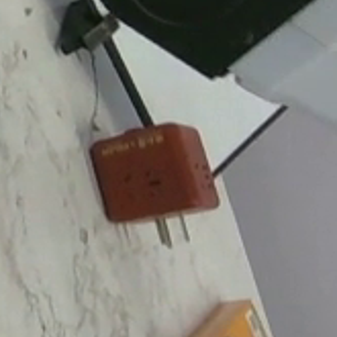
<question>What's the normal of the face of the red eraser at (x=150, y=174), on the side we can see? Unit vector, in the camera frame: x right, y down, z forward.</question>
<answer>(-0.20, 0.08, -0.98)</answer>
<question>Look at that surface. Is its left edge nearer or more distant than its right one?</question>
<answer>More distant</answer>
